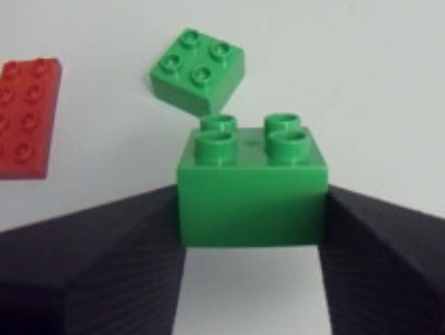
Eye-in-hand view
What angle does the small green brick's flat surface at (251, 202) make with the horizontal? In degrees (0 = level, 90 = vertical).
49°
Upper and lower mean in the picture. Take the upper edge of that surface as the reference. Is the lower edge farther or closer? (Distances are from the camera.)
farther
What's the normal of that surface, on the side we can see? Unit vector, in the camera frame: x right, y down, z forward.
(-0.05, 0.37, -0.93)
